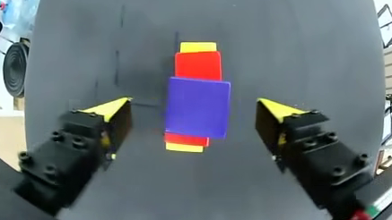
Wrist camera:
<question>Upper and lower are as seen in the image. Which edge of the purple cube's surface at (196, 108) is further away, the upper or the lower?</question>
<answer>the lower edge</answer>
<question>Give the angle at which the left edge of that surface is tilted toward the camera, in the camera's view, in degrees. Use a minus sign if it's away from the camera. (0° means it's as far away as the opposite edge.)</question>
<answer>-7</answer>
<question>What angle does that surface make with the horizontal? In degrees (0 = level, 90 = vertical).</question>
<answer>9 degrees</answer>
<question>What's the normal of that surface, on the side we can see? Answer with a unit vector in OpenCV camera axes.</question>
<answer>[-0.12, 0.25, -0.96]</answer>
